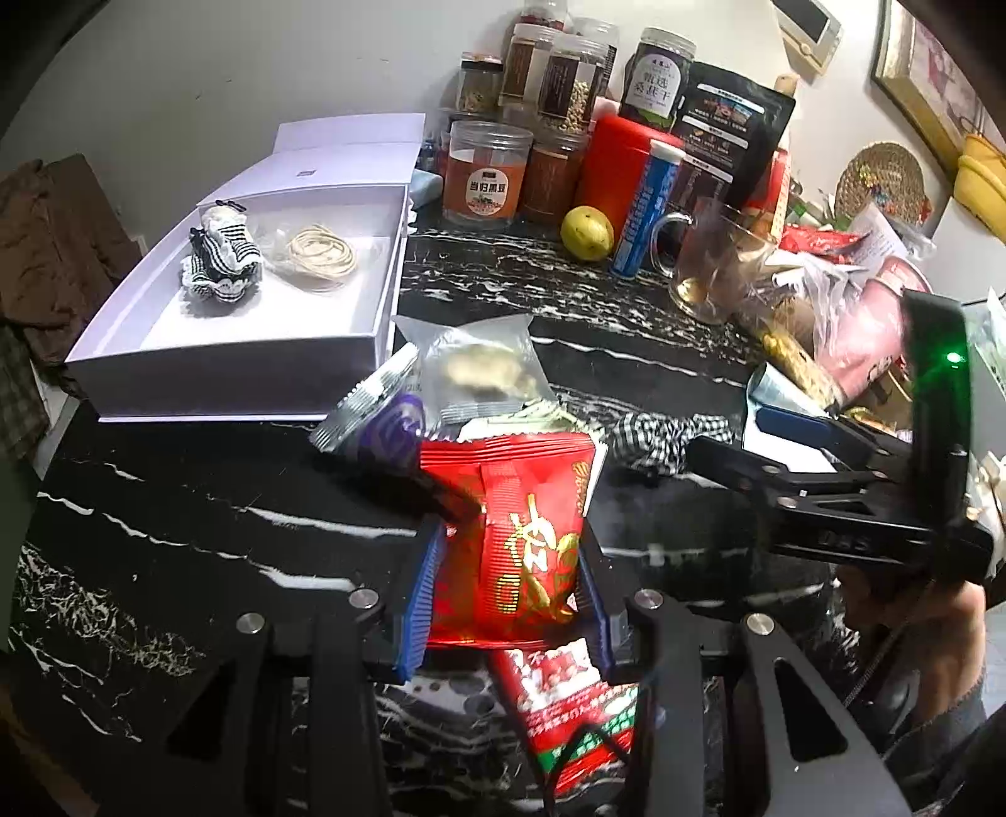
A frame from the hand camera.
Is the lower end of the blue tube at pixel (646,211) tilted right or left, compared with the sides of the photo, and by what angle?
21 degrees left.
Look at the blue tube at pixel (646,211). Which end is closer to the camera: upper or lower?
Upper.
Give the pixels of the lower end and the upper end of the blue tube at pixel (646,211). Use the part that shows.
(621,277) and (670,145)
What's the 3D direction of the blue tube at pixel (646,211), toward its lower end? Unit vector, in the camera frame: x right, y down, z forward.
(-0.17, 0.65, 0.74)
